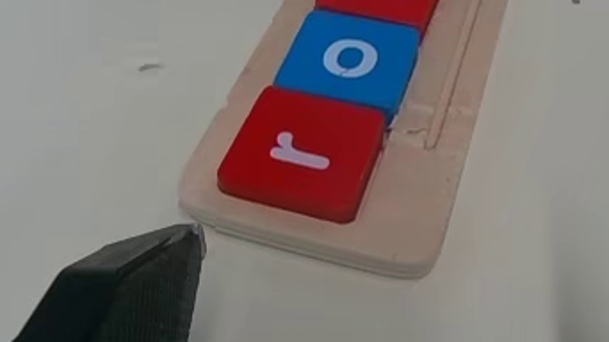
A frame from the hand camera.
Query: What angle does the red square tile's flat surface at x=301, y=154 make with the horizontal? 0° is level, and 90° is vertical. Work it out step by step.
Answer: Normal (right, down, forward): x=-0.06, y=-0.64, z=-0.77
Up: x=-0.05, y=-0.64, z=-0.76
Result: 1 deg.
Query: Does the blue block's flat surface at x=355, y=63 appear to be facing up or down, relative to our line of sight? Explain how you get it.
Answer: Normal (right, down, forward): x=-0.05, y=-0.67, z=-0.74
Result: Up.
